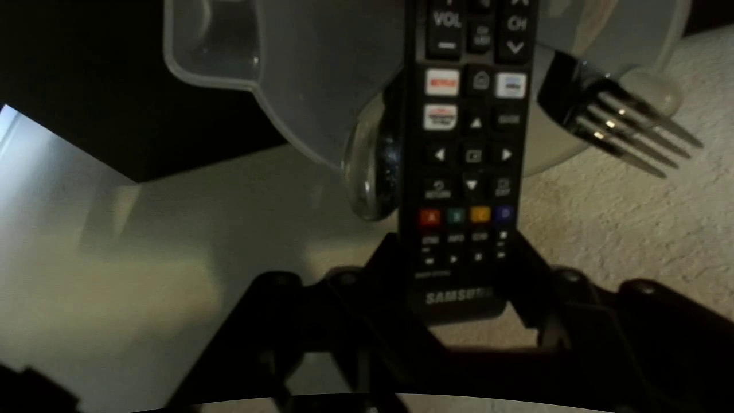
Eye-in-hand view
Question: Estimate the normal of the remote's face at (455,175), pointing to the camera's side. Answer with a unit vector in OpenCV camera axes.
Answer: x=0.21, y=0.21, z=-0.96

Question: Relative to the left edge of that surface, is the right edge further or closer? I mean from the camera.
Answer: further

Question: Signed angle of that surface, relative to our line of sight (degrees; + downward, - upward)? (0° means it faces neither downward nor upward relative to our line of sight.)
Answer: 9

